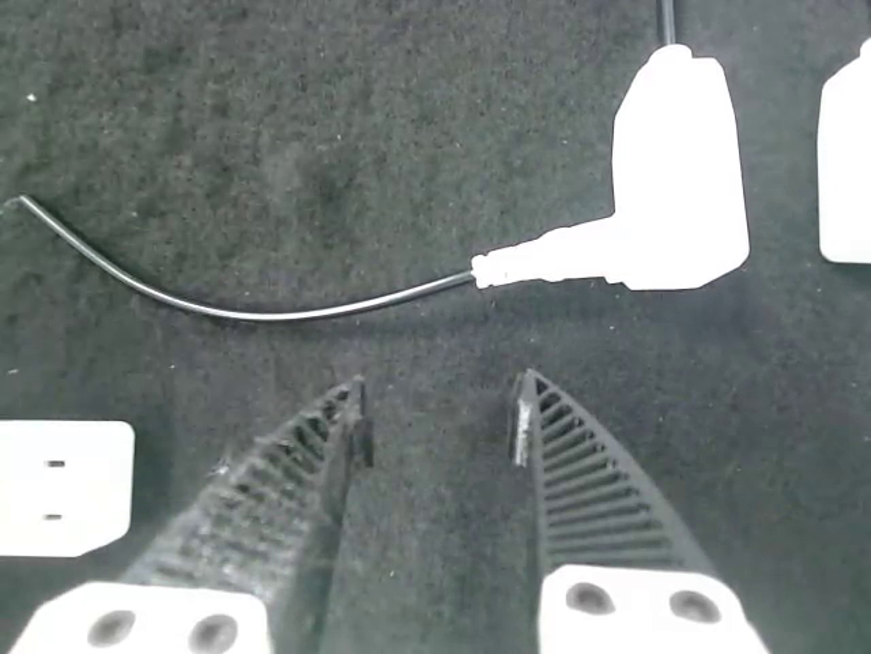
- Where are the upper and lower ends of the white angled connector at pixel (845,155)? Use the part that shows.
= (847,43) and (840,262)
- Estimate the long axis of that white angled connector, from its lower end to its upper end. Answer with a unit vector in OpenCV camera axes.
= (0.09, -0.99, 0.05)
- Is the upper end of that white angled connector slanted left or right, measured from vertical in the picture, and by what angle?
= 2 degrees right
